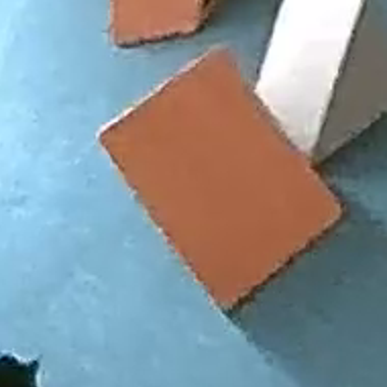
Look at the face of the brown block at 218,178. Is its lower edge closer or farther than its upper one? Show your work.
Normal (right, down, forward): [-0.04, -0.16, -0.99]
Result: Closer
